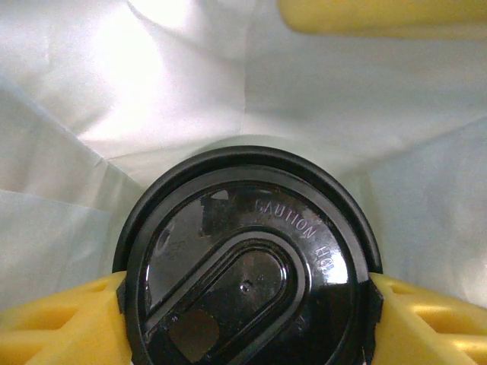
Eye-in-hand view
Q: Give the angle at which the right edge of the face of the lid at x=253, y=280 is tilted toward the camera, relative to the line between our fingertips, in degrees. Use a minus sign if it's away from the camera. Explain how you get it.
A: Normal (right, down, forward): [0.03, -0.12, -0.99]
Line between the fingertips: [1.00, 0.00, -0.02]
Result: -3
